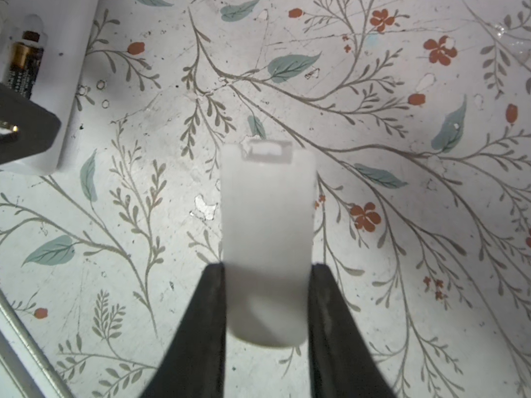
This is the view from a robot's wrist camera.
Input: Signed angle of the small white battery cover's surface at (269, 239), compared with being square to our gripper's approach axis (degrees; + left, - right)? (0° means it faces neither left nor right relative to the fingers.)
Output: 2
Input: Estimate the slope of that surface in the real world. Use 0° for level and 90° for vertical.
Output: 14°
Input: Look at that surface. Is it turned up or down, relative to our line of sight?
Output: down
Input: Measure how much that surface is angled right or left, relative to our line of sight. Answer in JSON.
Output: {"direction": "left", "degrees": 1}
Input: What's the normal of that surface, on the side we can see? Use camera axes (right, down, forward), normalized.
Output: [-0.03, 0.38, -0.92]
